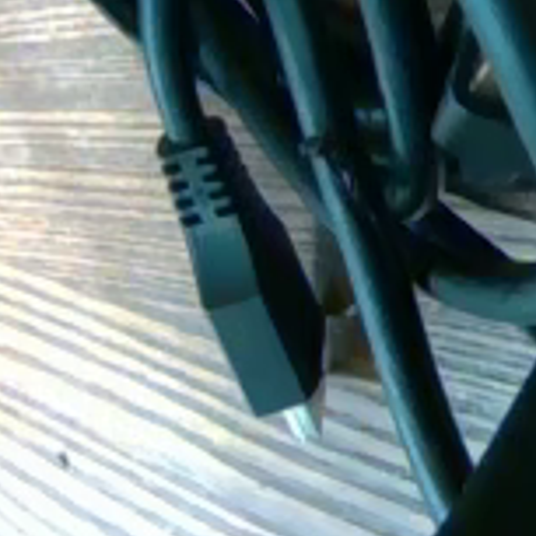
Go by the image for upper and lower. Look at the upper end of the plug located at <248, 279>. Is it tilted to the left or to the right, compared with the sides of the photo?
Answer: left
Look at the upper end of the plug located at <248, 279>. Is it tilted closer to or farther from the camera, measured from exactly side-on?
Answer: closer
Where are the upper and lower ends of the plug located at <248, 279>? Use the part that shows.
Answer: <192, 126> and <307, 437>
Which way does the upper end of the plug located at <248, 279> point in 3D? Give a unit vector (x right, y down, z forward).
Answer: (-0.31, -0.80, -0.52)
